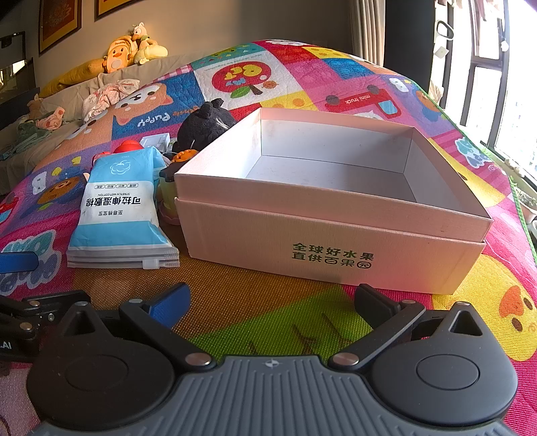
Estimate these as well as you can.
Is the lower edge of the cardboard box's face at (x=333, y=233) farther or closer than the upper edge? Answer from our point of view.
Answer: farther
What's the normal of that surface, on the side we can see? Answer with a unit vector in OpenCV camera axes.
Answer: x=-0.23, y=0.53, z=-0.82
